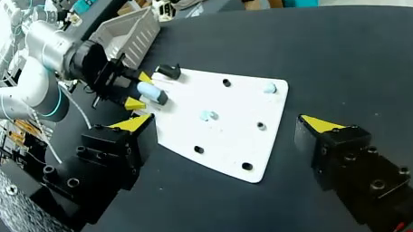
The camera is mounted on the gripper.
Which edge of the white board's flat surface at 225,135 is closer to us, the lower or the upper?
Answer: The lower edge.
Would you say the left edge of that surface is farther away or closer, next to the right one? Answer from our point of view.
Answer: Farther away.
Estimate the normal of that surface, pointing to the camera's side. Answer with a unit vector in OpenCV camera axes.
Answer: (-0.47, -0.36, -0.81)
